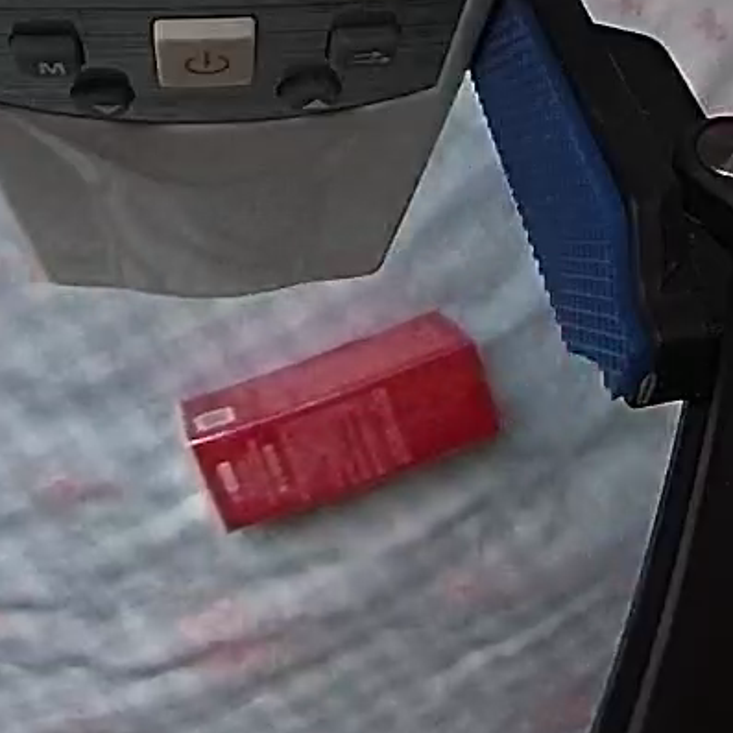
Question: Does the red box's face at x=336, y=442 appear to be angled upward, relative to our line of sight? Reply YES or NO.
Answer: NO

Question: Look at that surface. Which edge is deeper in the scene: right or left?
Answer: right

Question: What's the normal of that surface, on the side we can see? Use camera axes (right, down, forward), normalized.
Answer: [0.25, 0.34, -0.91]

